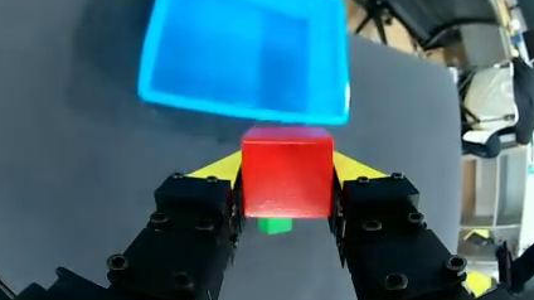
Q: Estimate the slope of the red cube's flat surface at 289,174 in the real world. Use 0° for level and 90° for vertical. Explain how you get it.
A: Normal (right, down, forward): (-0.05, 0.26, -0.96)
Up: (0.46, 0.02, -0.89)
Result: 33°
